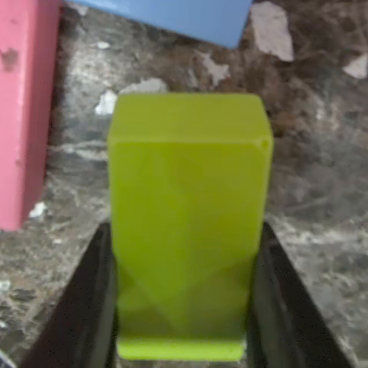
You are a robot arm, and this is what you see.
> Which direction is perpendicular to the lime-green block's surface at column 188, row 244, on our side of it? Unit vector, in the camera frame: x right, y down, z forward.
(-0.01, 0.68, -0.73)
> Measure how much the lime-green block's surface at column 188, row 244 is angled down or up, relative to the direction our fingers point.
5° up
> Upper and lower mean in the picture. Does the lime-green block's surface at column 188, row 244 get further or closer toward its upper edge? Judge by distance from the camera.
closer
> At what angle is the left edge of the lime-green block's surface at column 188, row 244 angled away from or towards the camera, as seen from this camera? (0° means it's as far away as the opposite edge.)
0°
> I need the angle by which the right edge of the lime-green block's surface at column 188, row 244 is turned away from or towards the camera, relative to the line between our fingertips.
0°
